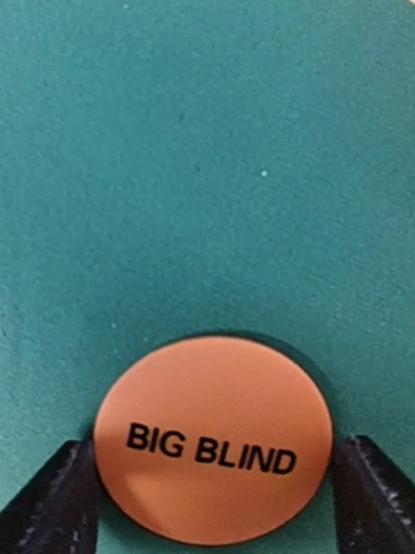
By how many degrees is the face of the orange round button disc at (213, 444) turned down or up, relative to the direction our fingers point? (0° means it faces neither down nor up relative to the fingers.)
up by 27 degrees
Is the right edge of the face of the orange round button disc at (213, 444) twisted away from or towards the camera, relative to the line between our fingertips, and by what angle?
away from the camera by 2 degrees
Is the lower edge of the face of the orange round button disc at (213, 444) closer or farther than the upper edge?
farther
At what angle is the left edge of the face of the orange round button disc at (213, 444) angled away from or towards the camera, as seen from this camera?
towards the camera by 2 degrees
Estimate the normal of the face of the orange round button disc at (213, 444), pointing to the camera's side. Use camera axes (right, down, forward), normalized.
[0.02, 0.09, -1.00]
